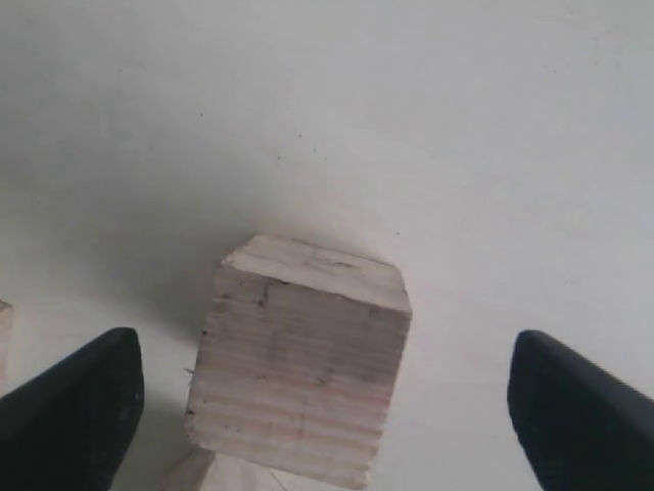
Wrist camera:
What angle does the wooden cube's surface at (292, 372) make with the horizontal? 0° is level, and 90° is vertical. 1°
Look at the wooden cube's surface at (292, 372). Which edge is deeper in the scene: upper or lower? lower
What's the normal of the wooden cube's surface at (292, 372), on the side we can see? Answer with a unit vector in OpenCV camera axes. [-0.08, 0.18, -0.98]
